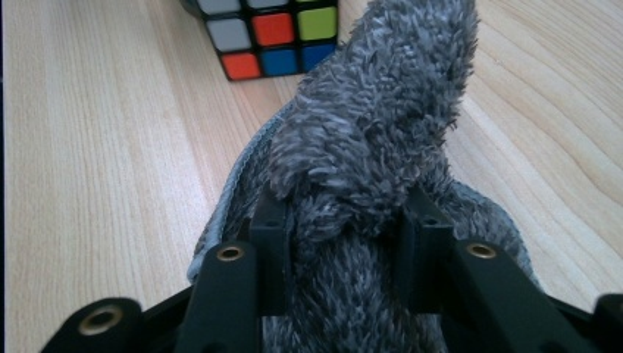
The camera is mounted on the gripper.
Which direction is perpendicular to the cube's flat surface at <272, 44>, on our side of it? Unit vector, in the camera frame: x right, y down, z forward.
(0.12, 0.82, -0.56)
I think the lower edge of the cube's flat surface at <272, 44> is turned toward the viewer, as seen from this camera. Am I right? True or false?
False
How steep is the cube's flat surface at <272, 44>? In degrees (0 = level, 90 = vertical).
81°
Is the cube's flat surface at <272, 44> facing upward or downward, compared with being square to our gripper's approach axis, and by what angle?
39° down
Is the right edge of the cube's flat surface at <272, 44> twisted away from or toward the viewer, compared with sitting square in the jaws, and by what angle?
7° away
